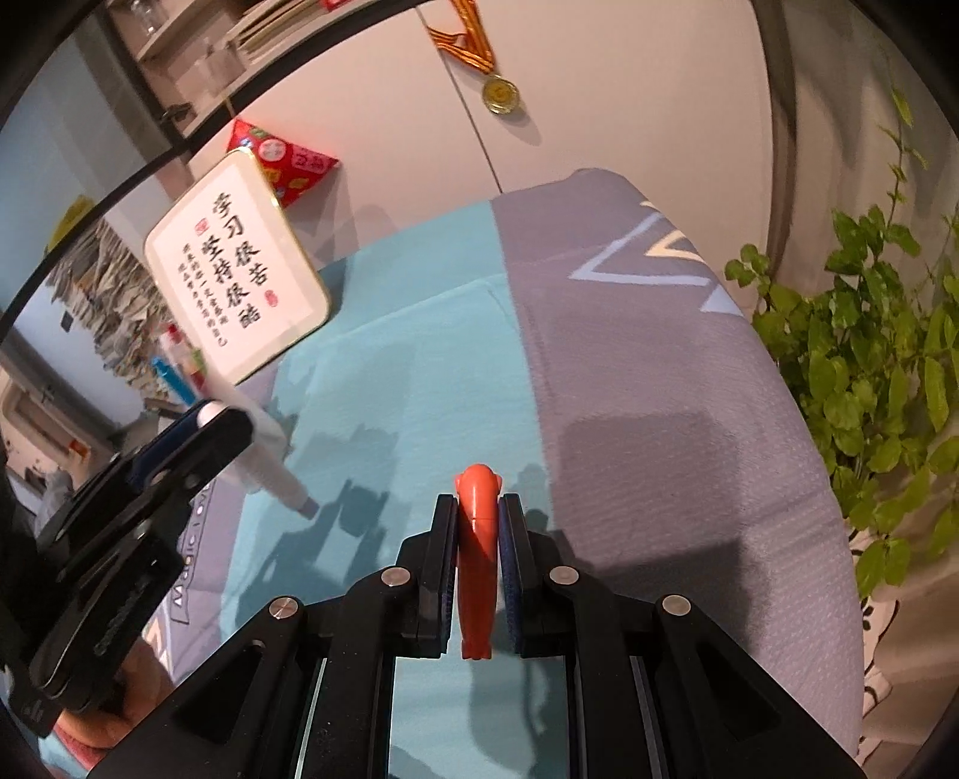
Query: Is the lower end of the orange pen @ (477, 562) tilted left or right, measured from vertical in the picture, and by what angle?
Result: 1° left
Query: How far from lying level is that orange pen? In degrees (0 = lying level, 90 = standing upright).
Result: 18°
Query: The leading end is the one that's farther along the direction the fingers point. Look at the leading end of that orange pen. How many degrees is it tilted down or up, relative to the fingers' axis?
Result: 60° up
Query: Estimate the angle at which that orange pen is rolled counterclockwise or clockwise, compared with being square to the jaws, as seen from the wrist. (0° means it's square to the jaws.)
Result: 1° clockwise
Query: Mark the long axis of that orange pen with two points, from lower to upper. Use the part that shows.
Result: (475, 659) and (479, 464)
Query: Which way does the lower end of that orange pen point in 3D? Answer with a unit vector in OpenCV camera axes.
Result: [-0.02, 0.95, -0.32]
